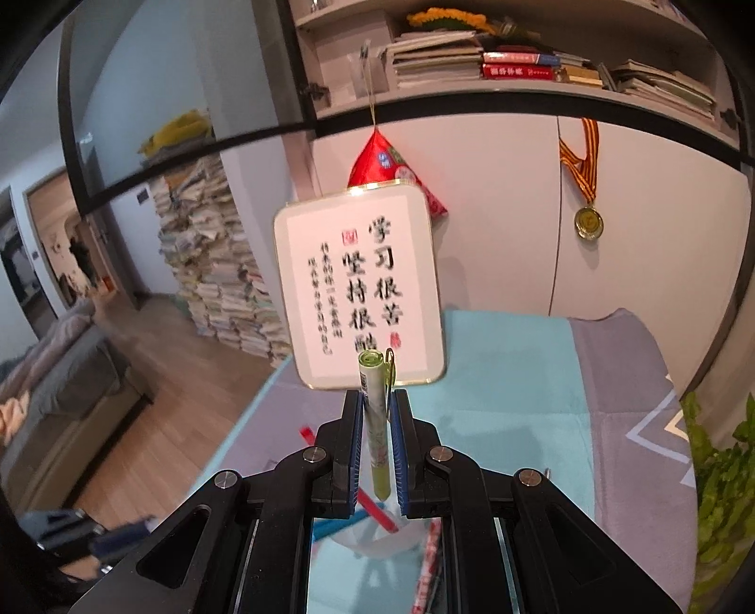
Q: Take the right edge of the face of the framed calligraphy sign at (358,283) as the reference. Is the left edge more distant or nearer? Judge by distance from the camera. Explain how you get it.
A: Normal (right, down, forward): (-0.15, 0.15, -0.98)
Result: More distant
